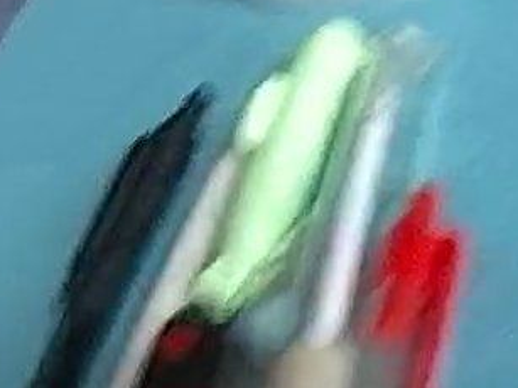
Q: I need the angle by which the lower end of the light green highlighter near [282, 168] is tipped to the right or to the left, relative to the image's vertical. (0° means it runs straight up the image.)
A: left by 21°
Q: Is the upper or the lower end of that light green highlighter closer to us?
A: lower
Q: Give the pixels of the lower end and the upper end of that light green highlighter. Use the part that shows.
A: [227, 322] and [343, 18]
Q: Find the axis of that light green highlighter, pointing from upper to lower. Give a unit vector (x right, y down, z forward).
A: (-0.28, 0.78, -0.56)
